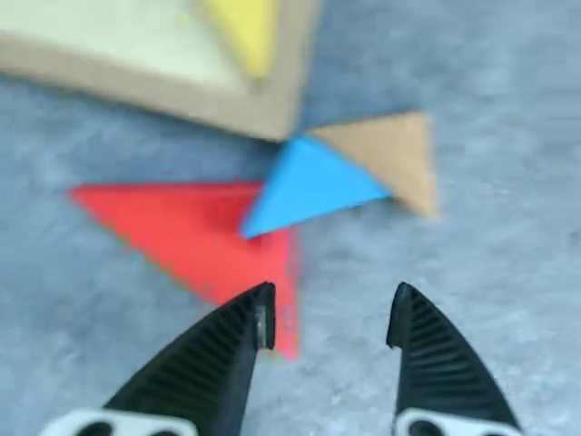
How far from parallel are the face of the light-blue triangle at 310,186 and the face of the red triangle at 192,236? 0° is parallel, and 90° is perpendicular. 14 deg.
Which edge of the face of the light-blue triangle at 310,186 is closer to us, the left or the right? The left edge.
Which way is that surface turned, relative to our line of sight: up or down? Down.
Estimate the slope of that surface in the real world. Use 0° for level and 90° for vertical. 13 deg.
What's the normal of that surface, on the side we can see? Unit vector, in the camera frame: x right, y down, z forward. (0.13, 0.31, -0.94)
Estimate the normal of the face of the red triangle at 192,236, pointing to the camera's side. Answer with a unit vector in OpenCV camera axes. (-0.04, 0.46, -0.89)
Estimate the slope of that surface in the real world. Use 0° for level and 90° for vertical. 3 deg.
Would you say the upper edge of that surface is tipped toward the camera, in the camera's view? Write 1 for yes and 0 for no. 1
